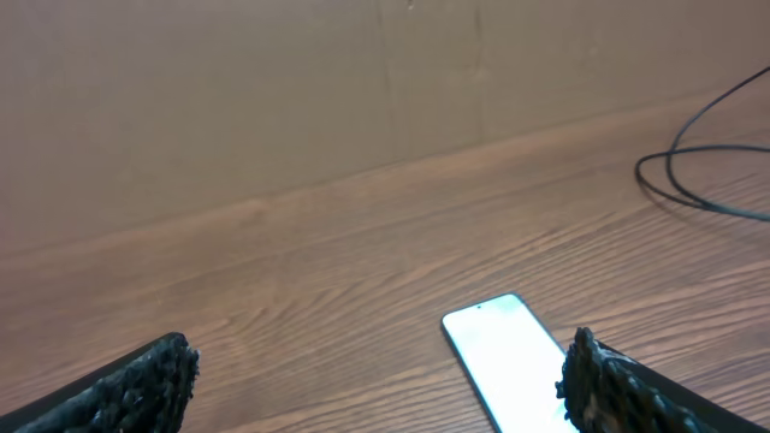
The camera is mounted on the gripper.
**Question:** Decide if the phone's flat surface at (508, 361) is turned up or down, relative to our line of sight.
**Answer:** Up

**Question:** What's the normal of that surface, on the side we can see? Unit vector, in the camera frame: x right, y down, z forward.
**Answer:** (-0.17, -0.82, -0.54)

